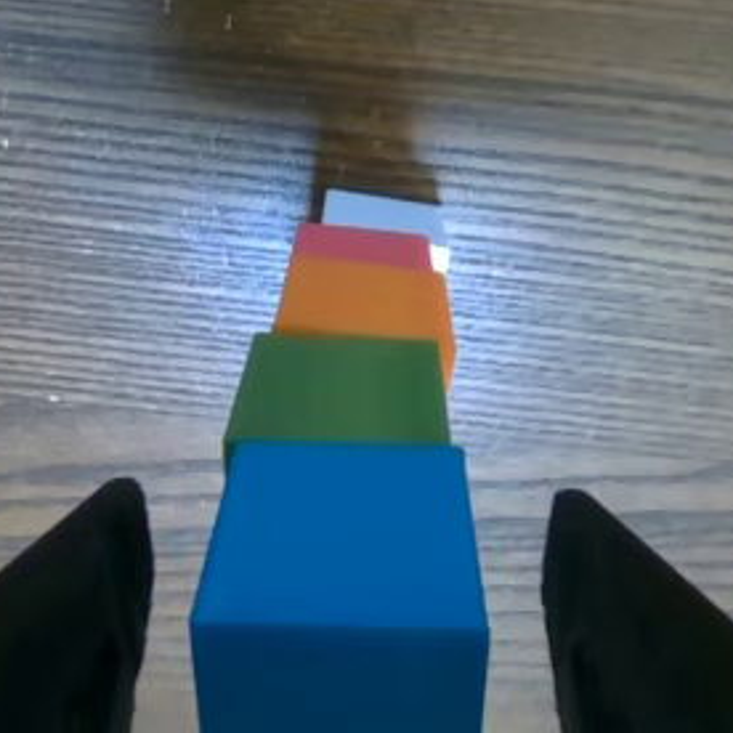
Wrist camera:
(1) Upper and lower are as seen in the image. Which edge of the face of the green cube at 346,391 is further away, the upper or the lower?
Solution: upper
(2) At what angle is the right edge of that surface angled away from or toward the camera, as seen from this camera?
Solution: away by 2 degrees
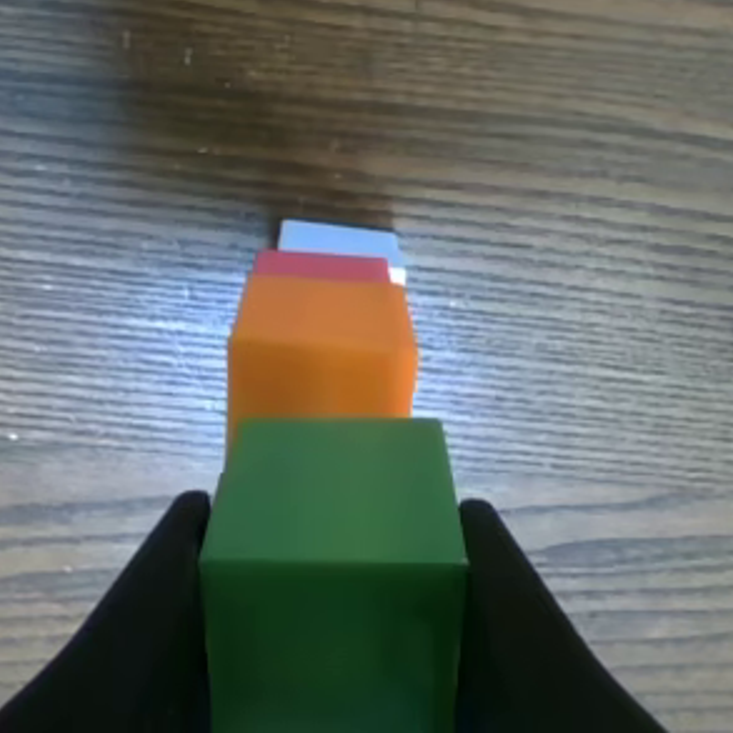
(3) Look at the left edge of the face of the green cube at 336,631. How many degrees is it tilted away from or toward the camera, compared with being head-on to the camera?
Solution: toward by 1 degree
